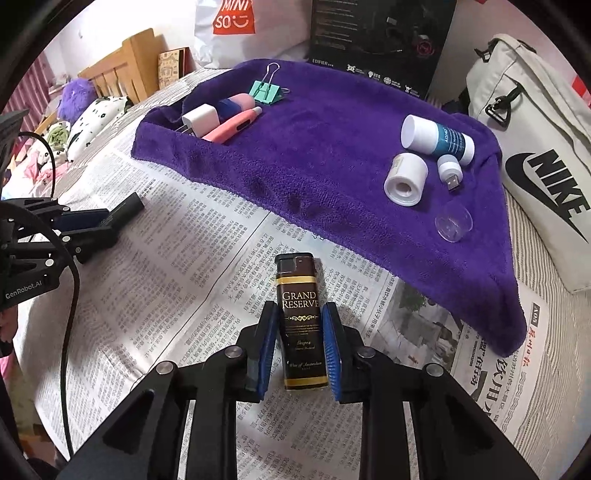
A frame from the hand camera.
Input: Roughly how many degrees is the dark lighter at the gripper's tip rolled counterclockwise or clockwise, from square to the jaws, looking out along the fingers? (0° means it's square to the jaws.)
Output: 5° counterclockwise
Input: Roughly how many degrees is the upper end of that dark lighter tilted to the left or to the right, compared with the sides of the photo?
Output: 4° to the left
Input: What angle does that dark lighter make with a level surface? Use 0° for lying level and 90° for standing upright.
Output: 1°
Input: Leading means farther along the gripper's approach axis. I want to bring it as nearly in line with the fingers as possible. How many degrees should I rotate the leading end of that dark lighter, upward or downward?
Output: turn it 49° downward
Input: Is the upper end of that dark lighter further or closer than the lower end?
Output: further
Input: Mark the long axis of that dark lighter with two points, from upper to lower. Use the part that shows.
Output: x=295, y=252 and x=305, y=389
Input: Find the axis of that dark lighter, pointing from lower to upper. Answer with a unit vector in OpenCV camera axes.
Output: (-0.06, -0.88, 0.48)
